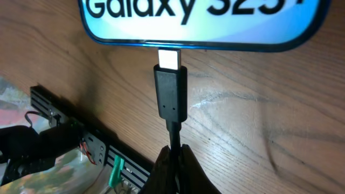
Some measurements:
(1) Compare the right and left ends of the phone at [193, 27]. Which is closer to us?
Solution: Right
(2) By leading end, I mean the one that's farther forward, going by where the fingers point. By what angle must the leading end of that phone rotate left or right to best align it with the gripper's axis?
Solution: Turn it 69° right
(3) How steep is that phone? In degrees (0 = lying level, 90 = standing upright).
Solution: 7°
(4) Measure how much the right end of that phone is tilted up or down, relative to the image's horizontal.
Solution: 1° down
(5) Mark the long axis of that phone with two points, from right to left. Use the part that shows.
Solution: [321, 29] and [82, 26]
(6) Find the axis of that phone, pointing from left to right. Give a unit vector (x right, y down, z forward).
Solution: [0.93, 0.15, -0.33]
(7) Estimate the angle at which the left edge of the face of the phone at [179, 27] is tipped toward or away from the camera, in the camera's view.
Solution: 20° away
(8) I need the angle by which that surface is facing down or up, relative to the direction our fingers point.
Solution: 0°
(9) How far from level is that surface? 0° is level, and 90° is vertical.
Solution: 10°
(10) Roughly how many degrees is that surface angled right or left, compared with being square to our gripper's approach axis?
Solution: 22° left
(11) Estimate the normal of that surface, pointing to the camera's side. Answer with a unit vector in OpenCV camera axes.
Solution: [-0.37, 0.38, -0.85]
